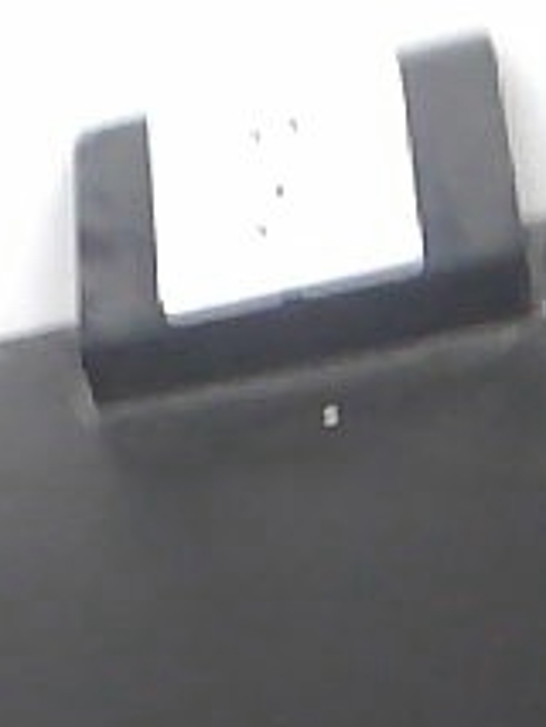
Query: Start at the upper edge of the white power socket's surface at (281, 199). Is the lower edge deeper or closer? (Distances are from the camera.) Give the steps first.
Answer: Normal (right, down, forward): x=-0.23, y=-0.56, z=-0.79
Result: Closer.
